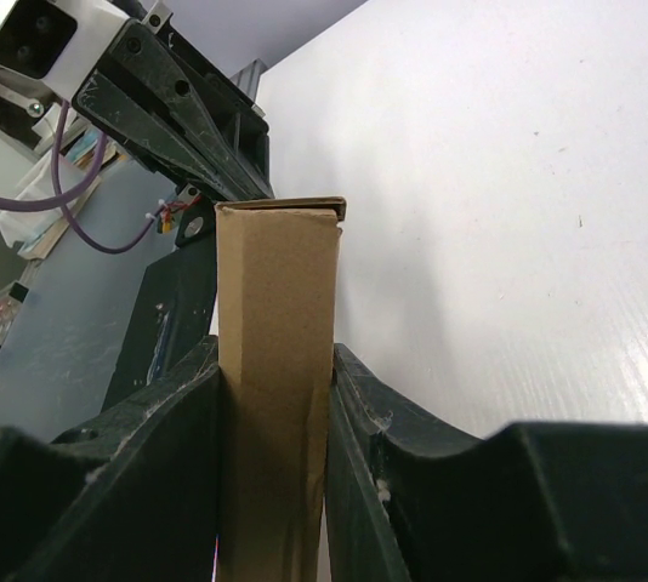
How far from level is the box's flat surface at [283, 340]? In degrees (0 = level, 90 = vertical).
60 degrees
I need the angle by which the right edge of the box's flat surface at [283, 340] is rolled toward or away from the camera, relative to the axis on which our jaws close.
Away by 7 degrees
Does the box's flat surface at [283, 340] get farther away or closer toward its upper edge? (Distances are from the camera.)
Closer
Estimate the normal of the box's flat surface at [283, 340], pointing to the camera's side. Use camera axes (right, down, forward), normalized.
(0.20, 0.08, -0.98)
